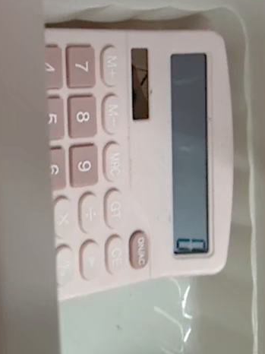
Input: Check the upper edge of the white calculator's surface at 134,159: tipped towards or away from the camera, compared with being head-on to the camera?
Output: Towards.
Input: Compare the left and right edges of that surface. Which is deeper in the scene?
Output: The right edge.
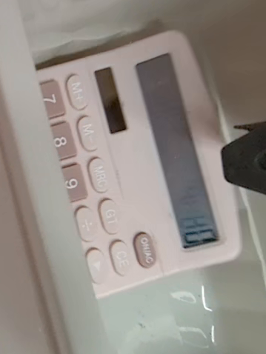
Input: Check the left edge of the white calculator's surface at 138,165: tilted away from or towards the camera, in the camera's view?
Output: Towards.
